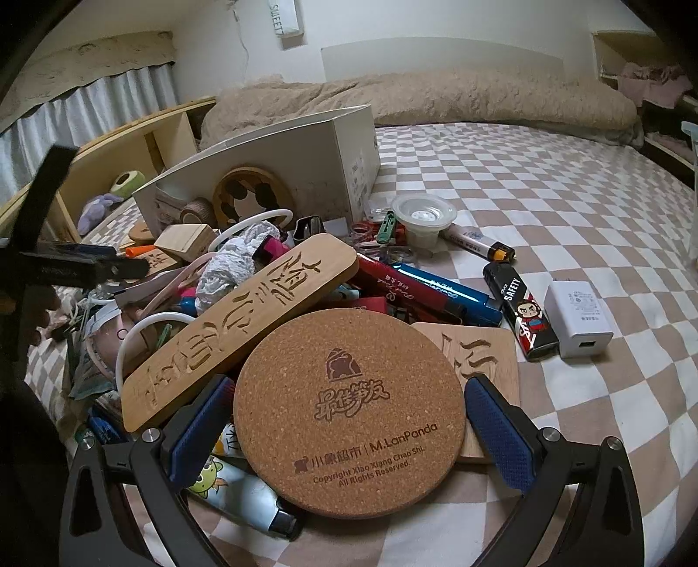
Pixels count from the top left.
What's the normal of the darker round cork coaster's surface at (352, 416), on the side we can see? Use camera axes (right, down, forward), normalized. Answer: [0.04, -0.69, -0.72]
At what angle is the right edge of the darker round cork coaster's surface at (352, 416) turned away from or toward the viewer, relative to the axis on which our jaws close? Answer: Away by 2 deg.
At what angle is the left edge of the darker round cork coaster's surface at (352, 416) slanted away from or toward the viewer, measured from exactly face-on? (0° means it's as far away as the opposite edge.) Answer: Toward by 3 deg.
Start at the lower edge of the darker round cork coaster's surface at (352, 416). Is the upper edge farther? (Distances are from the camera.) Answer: Yes.
